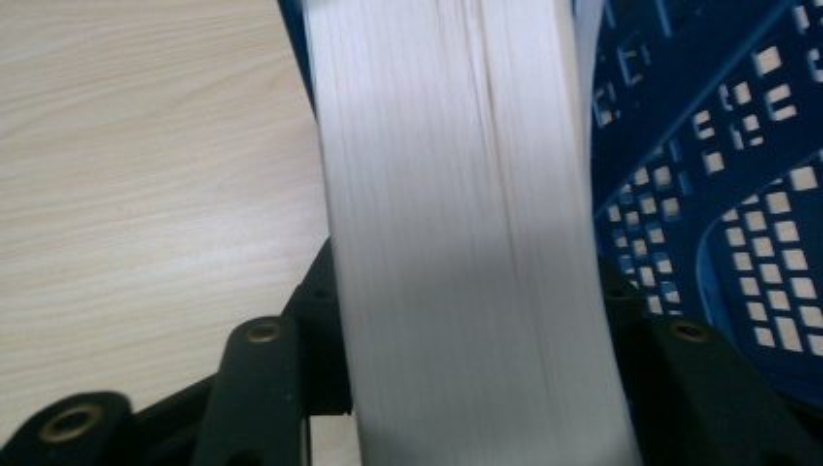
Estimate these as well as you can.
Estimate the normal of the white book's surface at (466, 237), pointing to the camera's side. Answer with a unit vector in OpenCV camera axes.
x=0.02, y=-0.07, z=-1.00
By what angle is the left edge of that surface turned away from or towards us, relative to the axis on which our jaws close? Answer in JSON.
{"direction": "towards", "degrees": 1}
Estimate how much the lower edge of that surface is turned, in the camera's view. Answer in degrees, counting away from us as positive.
-3
